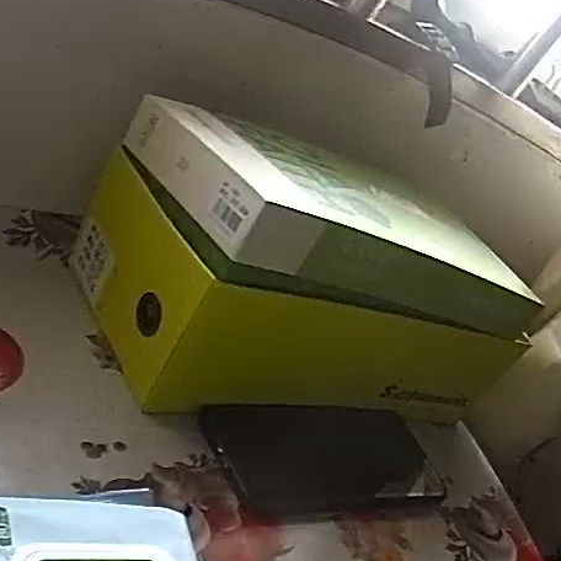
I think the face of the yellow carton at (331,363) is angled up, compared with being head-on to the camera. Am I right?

no

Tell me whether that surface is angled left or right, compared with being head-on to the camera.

right

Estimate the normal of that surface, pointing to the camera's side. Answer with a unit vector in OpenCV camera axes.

(0.41, 0.65, -0.64)

